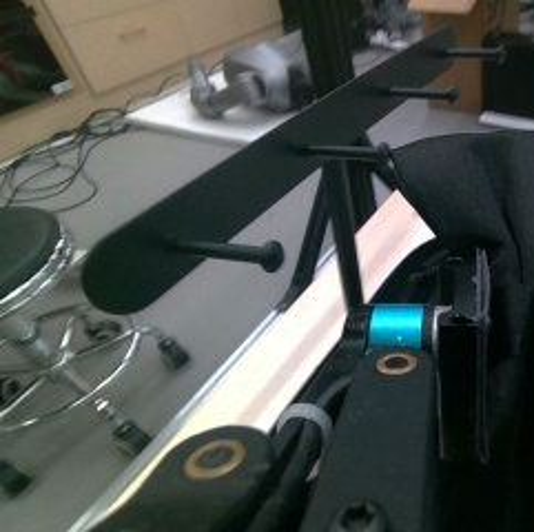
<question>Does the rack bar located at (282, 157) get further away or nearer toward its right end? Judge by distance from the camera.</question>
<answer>further away</answer>
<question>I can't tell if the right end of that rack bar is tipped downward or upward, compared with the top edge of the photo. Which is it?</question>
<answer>up</answer>
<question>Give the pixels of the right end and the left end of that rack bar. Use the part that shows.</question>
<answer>(455, 37) and (85, 296)</answer>
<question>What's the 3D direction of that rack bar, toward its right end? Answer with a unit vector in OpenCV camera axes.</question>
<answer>[0.62, -0.61, 0.50]</answer>
